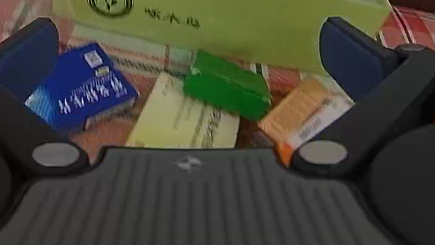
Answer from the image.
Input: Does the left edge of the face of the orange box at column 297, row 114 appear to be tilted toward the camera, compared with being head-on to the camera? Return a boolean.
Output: true
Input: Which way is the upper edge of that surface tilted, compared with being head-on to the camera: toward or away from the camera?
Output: away from the camera
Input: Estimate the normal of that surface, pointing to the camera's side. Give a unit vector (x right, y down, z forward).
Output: x=0.39, y=-0.46, z=-0.80
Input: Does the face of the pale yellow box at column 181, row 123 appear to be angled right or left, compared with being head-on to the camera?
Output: right
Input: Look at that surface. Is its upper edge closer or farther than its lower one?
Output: farther
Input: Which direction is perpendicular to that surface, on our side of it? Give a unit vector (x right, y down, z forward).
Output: x=0.35, y=-0.56, z=-0.75
